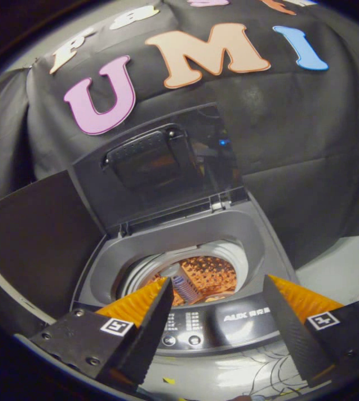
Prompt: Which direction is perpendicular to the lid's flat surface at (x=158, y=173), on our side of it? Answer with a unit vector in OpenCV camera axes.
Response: [-0.13, 0.40, -0.90]

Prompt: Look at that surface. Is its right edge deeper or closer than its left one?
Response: Closer

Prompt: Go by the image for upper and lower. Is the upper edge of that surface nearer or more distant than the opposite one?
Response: Nearer

